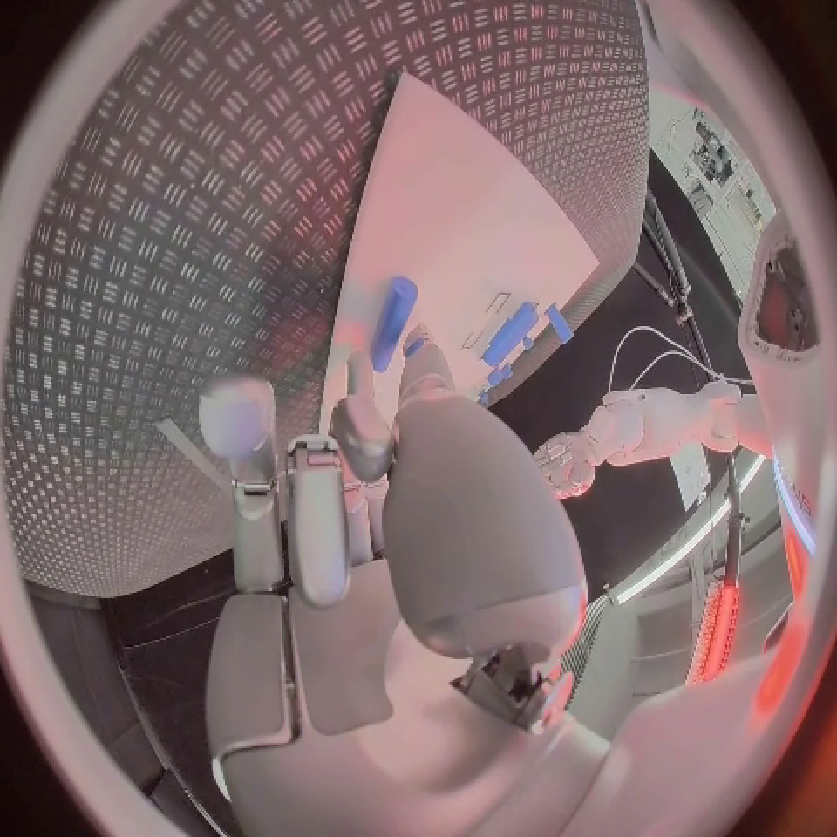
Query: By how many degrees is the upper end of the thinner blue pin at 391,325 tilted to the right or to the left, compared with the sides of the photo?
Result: Right by 20 degrees
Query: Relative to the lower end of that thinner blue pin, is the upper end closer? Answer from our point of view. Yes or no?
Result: Yes
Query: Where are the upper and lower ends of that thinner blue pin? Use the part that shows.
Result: 408,279 and 375,370
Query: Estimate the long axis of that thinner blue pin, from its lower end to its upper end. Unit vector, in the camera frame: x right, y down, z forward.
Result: (0.39, -0.47, -0.79)
